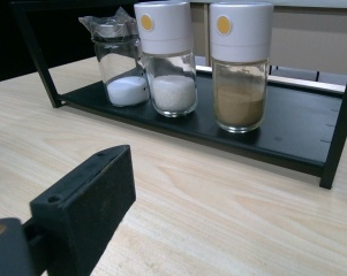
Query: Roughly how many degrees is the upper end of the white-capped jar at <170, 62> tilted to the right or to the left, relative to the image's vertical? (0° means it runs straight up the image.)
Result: Left by 8 degrees
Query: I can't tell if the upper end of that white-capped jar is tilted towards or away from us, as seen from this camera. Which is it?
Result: Towards
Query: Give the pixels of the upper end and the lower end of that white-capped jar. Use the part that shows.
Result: <161, 1> and <177, 116>
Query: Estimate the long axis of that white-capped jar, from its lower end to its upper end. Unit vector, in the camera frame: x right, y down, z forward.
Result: x=-0.14, y=-0.83, z=-0.55
